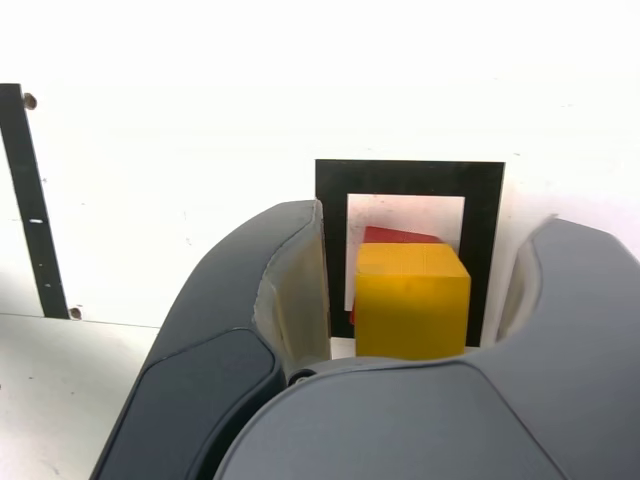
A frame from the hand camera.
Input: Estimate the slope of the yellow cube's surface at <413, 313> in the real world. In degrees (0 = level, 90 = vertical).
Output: 3°.
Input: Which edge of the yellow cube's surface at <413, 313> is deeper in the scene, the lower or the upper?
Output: Lower.
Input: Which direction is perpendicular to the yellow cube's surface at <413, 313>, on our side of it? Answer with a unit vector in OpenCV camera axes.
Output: [-0.12, 0.22, -0.97]
